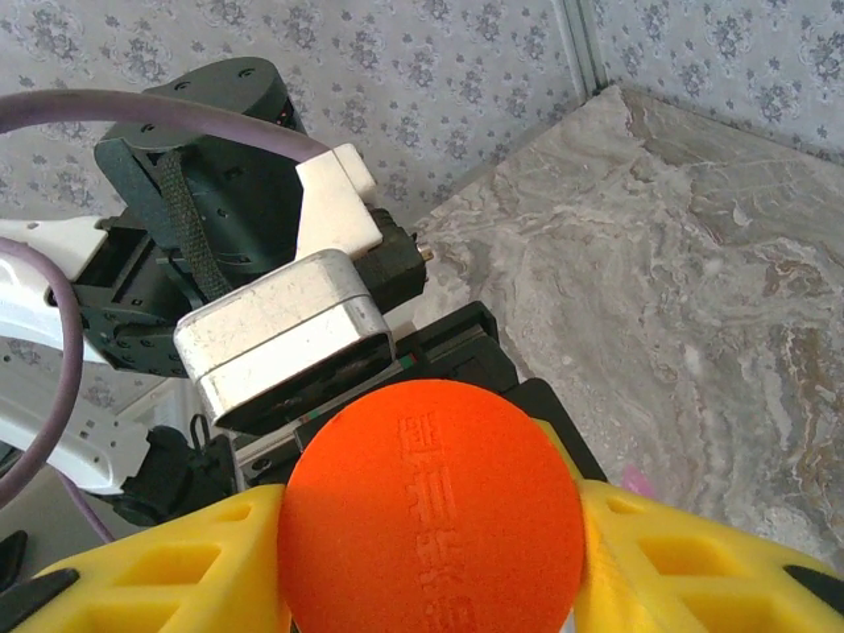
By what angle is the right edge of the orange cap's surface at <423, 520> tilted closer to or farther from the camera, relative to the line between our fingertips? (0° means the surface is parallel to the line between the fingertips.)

1° closer

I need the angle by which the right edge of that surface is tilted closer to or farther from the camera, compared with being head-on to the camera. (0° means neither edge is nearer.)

2° closer

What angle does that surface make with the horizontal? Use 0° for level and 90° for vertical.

29°

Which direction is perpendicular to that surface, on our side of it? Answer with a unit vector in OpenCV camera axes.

x=-0.04, y=-0.38, z=-0.92

